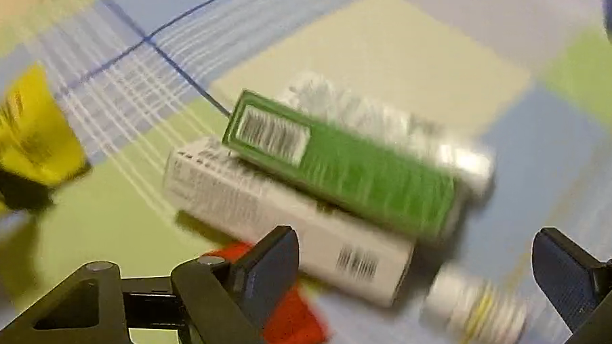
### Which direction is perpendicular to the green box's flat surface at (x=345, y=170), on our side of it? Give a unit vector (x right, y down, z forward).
(-0.38, -0.09, -0.92)

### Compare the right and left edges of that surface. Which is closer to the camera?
right

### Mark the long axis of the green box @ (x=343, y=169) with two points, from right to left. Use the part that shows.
(x=458, y=220) and (x=231, y=116)

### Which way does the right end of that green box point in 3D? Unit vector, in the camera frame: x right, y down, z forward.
(0.84, 0.40, -0.38)

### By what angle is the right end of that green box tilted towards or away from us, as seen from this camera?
20° towards

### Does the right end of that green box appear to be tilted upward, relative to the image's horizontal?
no

